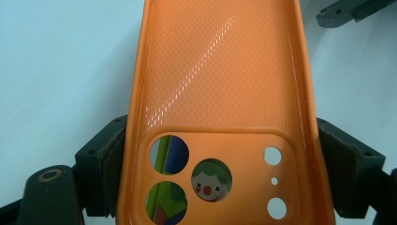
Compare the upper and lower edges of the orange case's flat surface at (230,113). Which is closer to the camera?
the lower edge
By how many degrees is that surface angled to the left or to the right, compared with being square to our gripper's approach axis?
1° to the right
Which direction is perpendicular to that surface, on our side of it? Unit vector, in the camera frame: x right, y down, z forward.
(0.02, -0.31, -0.95)
